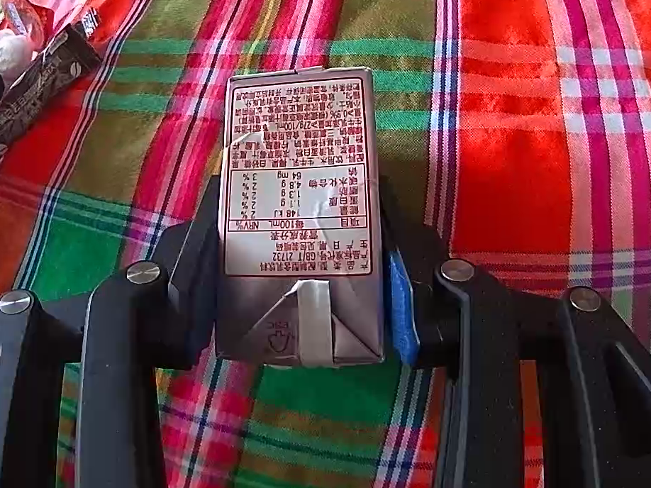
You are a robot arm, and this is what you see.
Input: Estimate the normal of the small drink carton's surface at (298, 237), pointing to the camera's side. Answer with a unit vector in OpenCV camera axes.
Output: [-0.12, -0.11, -0.99]
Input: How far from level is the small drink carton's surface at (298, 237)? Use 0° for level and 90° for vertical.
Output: 7°
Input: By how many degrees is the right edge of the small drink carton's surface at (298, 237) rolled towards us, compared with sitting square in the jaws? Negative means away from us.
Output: 11
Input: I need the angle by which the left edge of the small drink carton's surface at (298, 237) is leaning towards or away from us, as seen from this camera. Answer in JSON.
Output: {"direction": "away", "degrees": 11}
